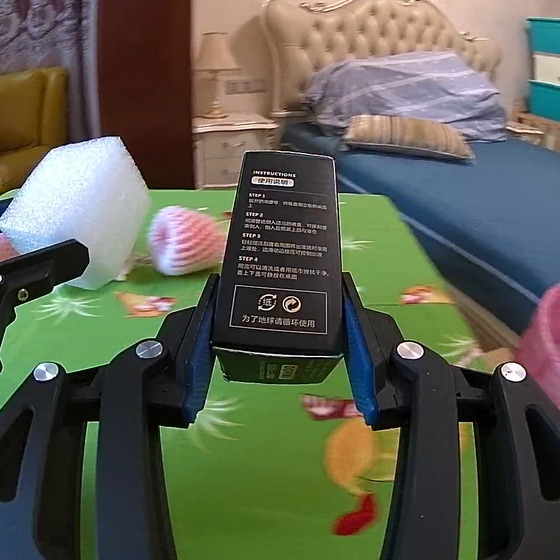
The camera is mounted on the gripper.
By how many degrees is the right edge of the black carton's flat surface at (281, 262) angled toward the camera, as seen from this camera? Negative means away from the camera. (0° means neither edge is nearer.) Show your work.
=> Normal (right, down, forward): (0.06, -0.46, -0.88)
Result: -4
